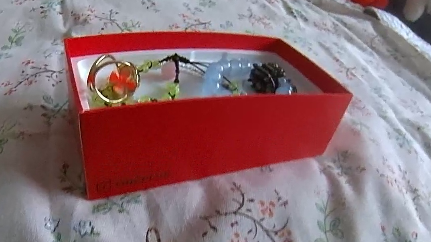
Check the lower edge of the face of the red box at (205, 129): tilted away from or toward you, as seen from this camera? Away from me
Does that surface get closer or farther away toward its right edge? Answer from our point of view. Farther away
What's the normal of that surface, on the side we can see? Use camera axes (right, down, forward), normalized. [0.45, 0.55, -0.70]
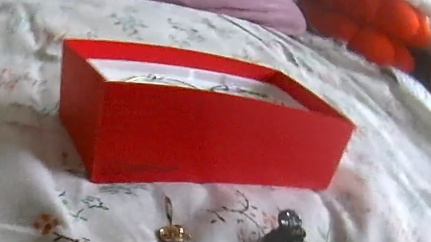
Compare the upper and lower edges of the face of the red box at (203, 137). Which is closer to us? The upper edge
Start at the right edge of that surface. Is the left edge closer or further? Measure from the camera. Closer
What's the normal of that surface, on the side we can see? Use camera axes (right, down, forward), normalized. [0.48, 0.41, -0.78]
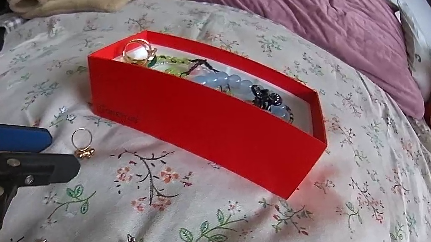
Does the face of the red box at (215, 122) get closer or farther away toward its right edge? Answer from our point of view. Closer
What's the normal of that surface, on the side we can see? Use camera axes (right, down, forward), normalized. [-0.29, 0.44, -0.85]
